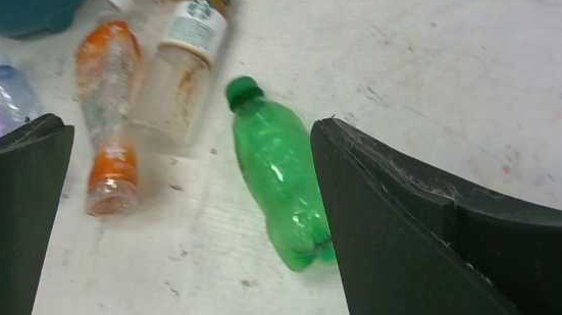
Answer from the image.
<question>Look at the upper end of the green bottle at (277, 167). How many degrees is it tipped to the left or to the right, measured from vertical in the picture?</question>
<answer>To the left by 21°.</answer>
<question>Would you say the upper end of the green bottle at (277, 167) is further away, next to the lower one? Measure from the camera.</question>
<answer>Yes.</answer>
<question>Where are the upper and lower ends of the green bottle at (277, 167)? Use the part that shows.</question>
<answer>(242, 75) and (316, 268)</answer>
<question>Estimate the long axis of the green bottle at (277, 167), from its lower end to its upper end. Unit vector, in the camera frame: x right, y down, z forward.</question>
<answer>[-0.31, -0.80, 0.51]</answer>
